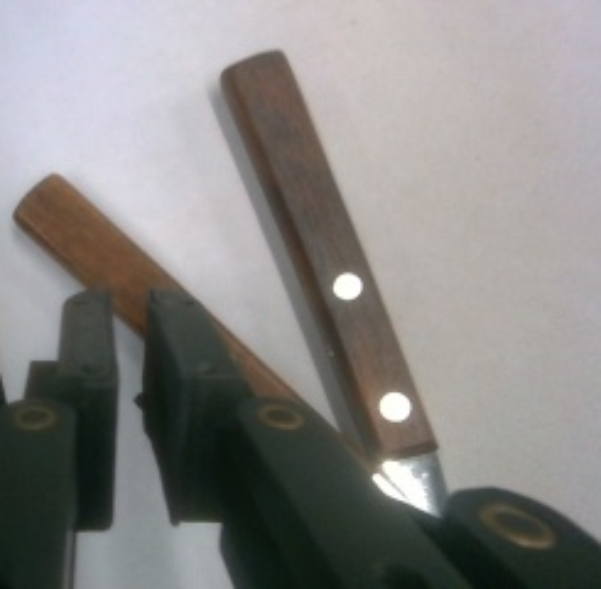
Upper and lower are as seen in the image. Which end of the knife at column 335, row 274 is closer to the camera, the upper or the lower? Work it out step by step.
Ends: upper column 247, row 57; lower column 430, row 514
Axis, lower to upper (right, down, forward): x=-0.33, y=-0.94, z=0.12
Result: the lower end
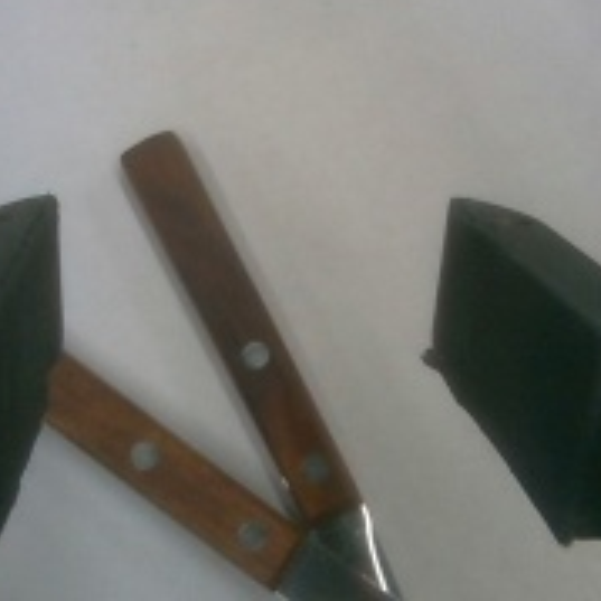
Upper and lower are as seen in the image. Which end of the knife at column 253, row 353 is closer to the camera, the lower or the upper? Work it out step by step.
Ends: upper column 145, row 139; lower column 378, row 600
Axis, lower to upper (right, down, forward): x=-0.47, y=-0.87, z=0.19
Result: the lower end
